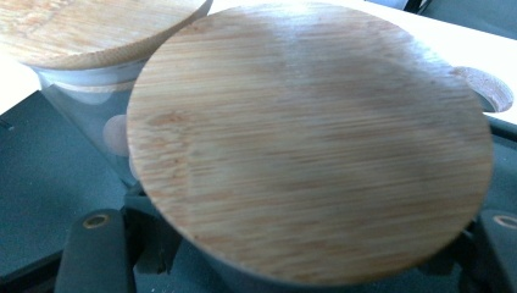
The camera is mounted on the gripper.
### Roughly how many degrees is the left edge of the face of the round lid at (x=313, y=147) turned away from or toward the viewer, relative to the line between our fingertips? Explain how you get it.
Normal (right, down, forward): [0.03, -0.51, -0.86]
Line between the fingertips: [1.00, 0.01, 0.01]
Result: toward the viewer by 1°

